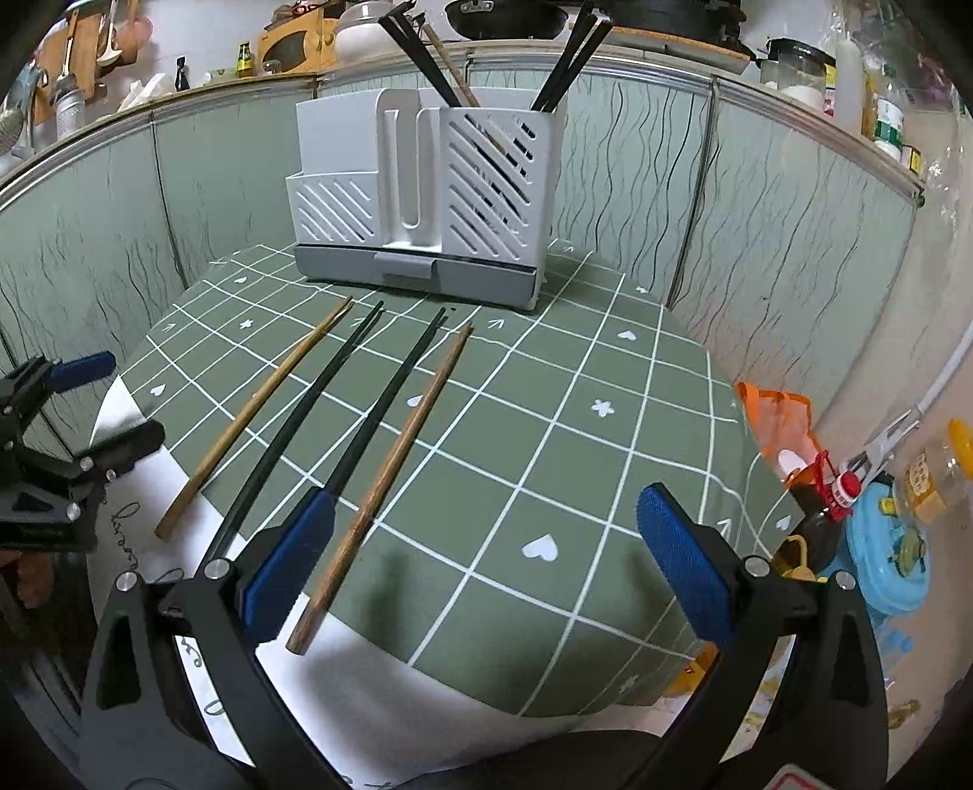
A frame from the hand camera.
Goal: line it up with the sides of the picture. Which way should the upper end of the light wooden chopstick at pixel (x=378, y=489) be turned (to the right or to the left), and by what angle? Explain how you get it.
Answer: Ends: upper (x=471, y=324); lower (x=295, y=654)
Result: turn it 28° left
